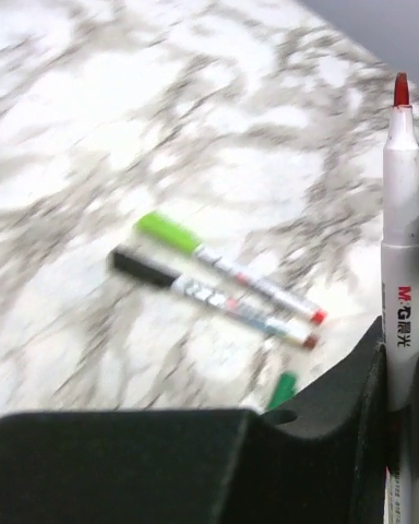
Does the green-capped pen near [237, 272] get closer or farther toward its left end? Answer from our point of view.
farther
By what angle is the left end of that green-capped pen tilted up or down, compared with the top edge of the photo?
up by 29 degrees
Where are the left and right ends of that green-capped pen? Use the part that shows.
[140, 217] and [323, 319]
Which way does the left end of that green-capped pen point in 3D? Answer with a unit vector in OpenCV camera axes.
[-0.83, -0.51, 0.22]
